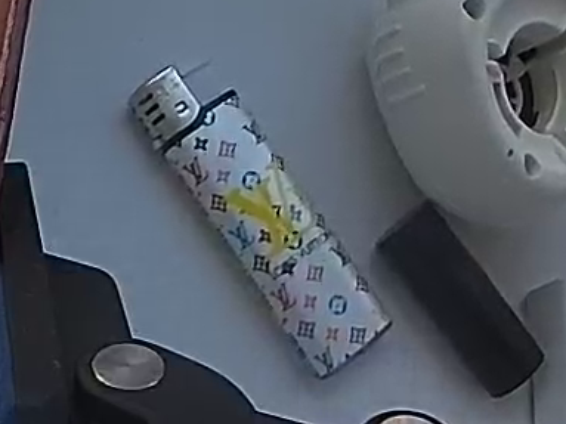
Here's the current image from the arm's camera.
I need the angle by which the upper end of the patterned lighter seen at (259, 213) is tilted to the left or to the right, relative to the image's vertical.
Left by 36°.

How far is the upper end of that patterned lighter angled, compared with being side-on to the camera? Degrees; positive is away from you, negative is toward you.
-1

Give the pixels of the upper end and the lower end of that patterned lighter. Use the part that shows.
(155, 74) and (360, 352)

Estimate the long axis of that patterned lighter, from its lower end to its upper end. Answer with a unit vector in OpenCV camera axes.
x=-0.60, y=-0.80, z=-0.04

